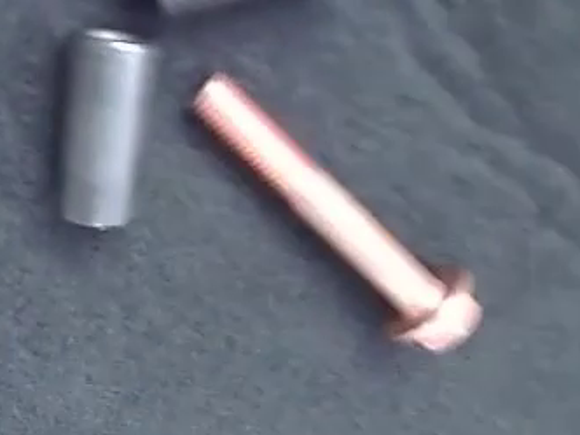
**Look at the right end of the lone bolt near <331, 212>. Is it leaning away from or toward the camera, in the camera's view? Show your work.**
Ends: right <463, 342>; left <202, 84>
Axis, left to right (right, down, forward): [0.69, 0.67, 0.26]
Result: Away

